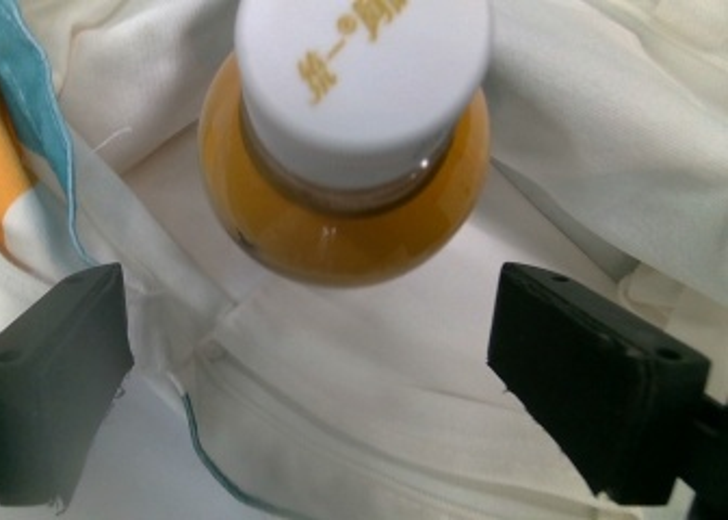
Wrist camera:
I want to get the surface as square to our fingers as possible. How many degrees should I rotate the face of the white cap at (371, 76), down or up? Turn it down by 17°.
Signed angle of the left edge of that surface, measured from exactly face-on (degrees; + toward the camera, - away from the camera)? 9
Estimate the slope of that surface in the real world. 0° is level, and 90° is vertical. 3°.
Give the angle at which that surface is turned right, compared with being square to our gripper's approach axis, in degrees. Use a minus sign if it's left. -4
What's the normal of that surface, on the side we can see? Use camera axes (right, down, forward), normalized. (0.14, 0.02, -0.99)
